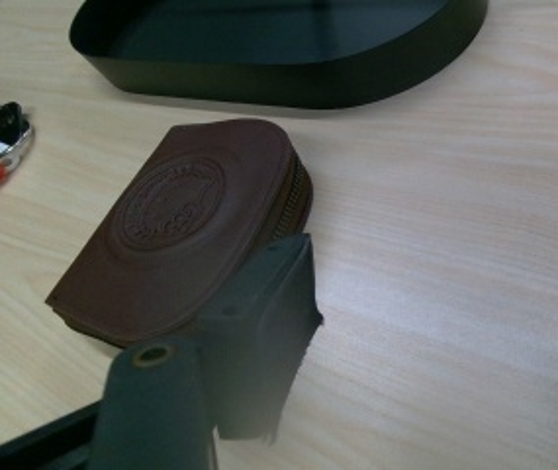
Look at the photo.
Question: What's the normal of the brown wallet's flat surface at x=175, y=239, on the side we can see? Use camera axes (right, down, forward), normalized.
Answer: [-0.47, -0.53, -0.71]

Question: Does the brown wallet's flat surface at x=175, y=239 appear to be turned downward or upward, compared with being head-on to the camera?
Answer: Upward.

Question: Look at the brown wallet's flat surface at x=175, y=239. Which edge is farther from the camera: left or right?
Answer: The left edge.

